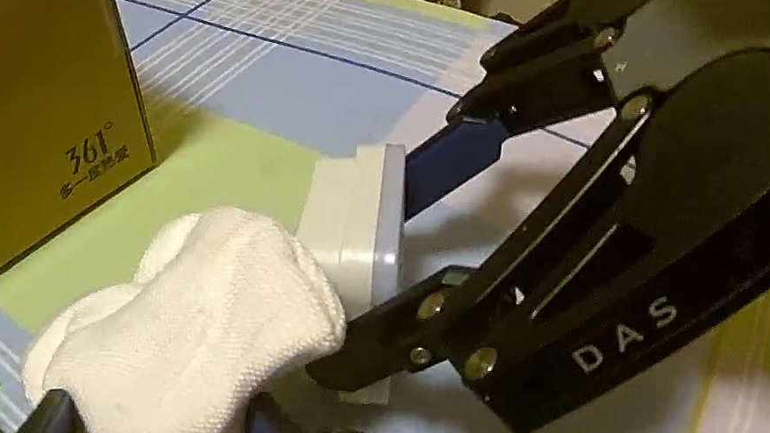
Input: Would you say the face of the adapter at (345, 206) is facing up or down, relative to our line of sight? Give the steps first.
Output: Normal (right, down, forward): [-0.19, -0.74, -0.64]
Result: up
